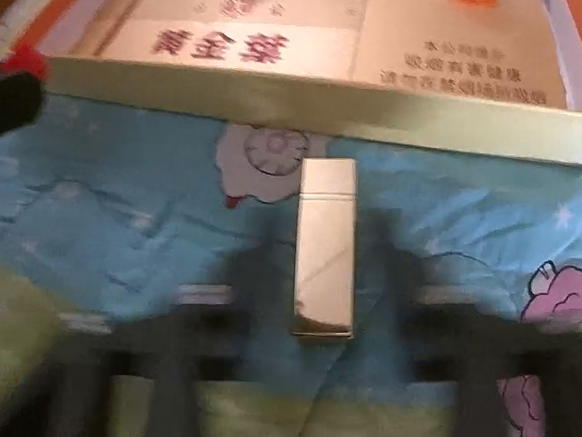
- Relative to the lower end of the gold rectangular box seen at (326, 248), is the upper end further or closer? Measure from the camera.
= further
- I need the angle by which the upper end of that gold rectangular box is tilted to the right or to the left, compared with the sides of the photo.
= to the right by 3°
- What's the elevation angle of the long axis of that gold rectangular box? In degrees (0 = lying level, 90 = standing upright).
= 4°
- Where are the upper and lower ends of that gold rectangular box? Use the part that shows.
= (330, 157) and (322, 337)
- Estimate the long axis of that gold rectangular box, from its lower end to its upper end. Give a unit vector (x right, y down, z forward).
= [0.09, -0.89, 0.44]
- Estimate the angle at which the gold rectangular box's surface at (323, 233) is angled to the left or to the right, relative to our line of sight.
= to the left by 2°
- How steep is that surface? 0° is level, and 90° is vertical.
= 6°
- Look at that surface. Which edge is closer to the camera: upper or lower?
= the lower edge
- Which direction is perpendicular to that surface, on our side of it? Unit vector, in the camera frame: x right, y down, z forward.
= [-0.09, -0.46, -0.88]
